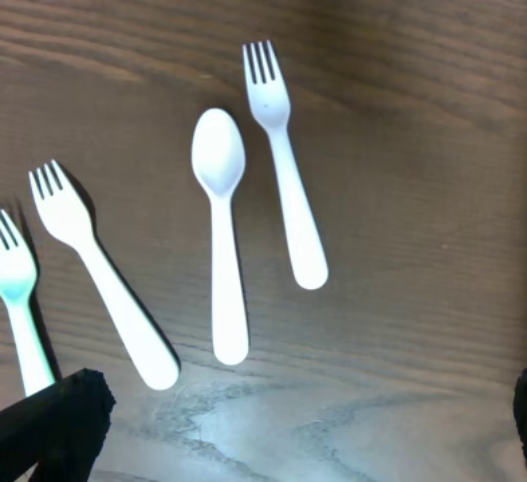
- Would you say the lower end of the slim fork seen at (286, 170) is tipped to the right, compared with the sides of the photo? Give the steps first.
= Ends: lower (315, 288); upper (255, 42)
Result: yes
